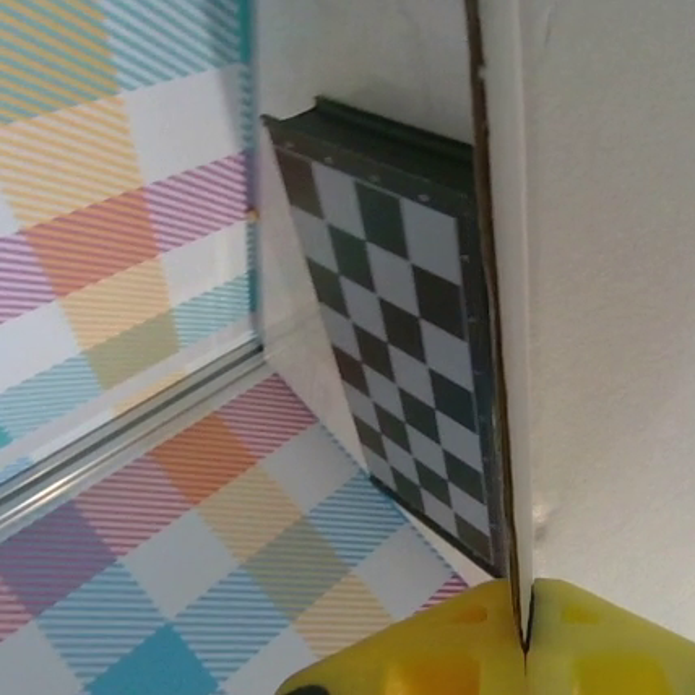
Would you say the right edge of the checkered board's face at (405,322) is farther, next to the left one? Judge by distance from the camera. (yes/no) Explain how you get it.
Normal (right, down, forward): x=-0.77, y=0.51, z=-0.39
Result: No.

